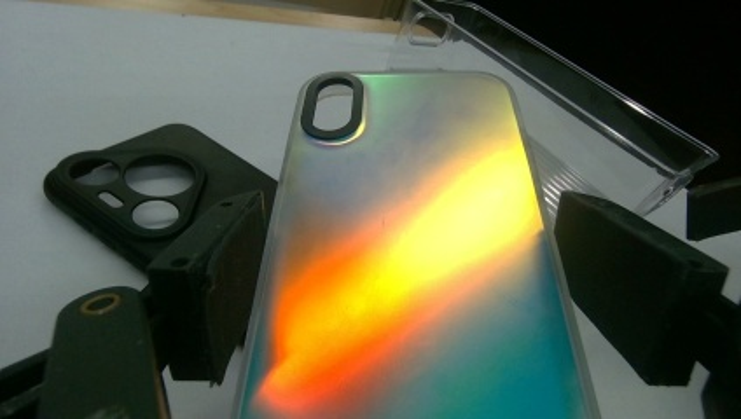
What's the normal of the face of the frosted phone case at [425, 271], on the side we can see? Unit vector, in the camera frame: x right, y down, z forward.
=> (-0.05, -0.52, -0.86)
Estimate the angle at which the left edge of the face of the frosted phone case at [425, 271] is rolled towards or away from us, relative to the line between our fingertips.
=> Away from us by 3 deg
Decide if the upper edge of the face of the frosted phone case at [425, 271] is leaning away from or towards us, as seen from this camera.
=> Away from us
